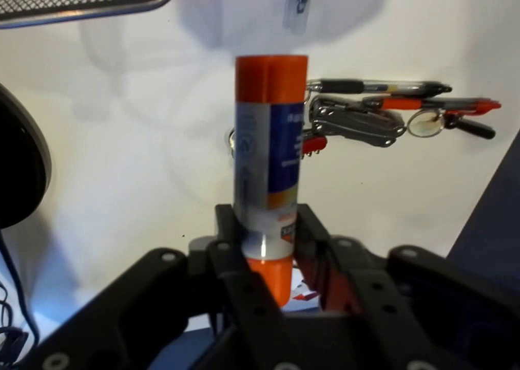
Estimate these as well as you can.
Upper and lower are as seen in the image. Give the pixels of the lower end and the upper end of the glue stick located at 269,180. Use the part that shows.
266,304 and 271,54

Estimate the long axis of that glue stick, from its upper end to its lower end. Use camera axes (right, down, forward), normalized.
[-0.01, 0.94, 0.33]

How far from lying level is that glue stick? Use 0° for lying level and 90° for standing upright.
26°

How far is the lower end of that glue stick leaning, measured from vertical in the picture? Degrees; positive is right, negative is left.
-1

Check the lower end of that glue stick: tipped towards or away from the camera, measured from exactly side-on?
away

